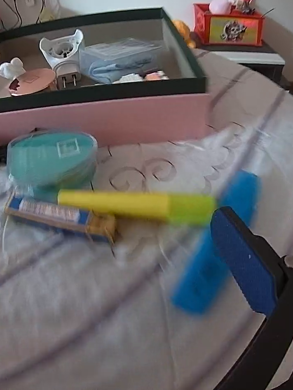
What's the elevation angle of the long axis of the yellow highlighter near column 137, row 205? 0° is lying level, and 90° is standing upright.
3 degrees
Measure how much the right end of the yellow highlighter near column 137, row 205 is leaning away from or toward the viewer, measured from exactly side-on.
4 degrees toward the viewer
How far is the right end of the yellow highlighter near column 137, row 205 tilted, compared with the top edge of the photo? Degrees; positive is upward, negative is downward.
-6
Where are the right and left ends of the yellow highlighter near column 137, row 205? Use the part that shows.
column 217, row 211 and column 57, row 195
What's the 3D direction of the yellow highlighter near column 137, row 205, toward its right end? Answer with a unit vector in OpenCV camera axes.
x=0.99, y=0.10, z=-0.04
